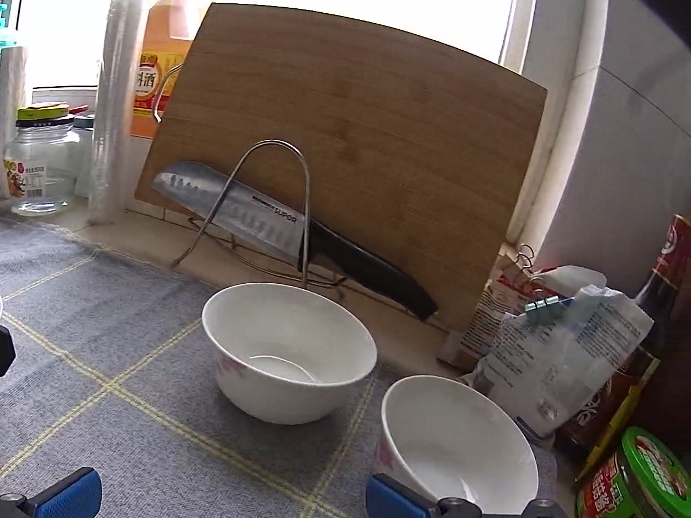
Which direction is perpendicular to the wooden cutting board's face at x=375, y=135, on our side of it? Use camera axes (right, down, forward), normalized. x=-0.15, y=-0.04, z=-0.99
